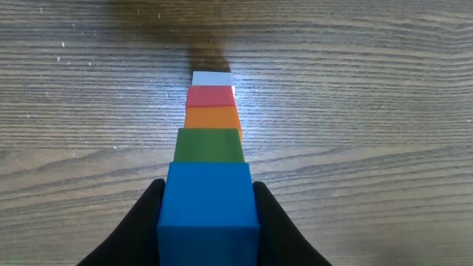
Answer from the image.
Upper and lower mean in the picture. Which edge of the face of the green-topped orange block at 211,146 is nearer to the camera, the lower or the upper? lower
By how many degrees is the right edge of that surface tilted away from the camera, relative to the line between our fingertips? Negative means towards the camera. -3
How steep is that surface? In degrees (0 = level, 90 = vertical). 85°
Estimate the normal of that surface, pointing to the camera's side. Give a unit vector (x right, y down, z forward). [0.01, -0.83, -0.56]
